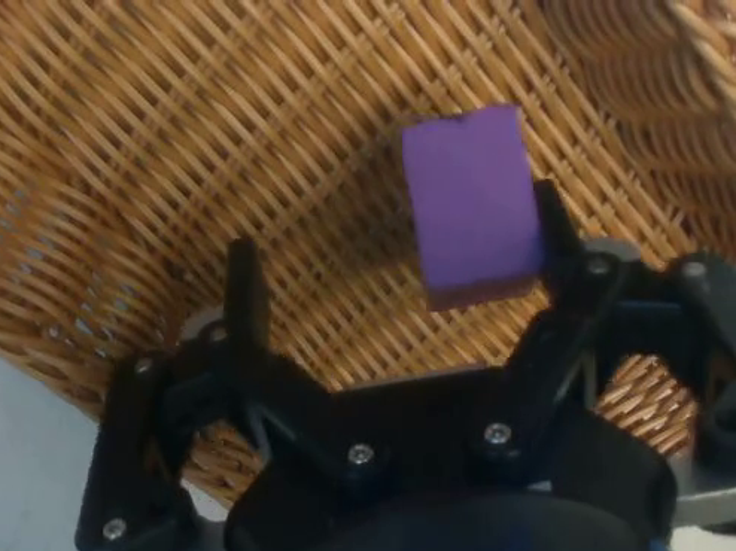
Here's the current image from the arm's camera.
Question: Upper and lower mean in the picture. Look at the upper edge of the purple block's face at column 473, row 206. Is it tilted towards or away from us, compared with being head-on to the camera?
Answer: Away.

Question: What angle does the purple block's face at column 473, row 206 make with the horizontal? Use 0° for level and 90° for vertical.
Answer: 48 deg.

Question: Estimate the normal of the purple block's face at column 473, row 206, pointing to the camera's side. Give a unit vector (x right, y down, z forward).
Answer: x=-0.13, y=-0.21, z=-0.97

